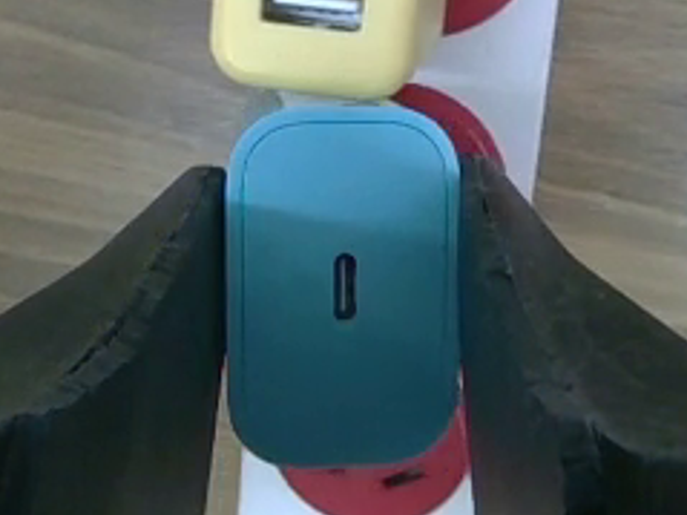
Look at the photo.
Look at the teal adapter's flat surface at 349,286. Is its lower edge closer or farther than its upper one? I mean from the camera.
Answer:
Farther.
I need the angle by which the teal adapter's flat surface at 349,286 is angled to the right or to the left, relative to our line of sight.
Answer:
1 deg left.
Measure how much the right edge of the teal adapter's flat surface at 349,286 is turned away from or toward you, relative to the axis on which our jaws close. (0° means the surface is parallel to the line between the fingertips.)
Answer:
1 deg away.
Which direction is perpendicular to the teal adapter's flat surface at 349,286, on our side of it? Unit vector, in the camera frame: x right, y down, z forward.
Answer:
[-0.02, 0.18, -0.98]
